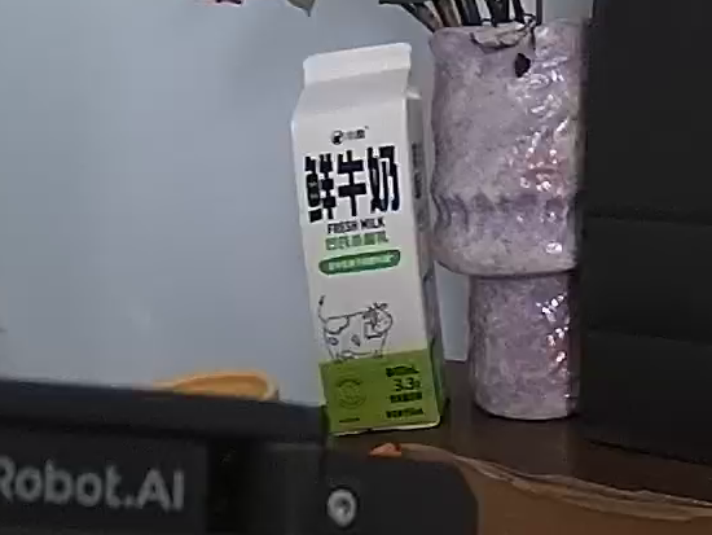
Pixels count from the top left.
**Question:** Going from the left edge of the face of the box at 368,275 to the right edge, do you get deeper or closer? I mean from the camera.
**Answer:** Closer

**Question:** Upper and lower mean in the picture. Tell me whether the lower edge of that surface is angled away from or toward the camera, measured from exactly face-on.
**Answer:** Away

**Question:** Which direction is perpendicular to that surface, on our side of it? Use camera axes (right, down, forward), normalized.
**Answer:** x=-0.19, y=0.17, z=-0.97

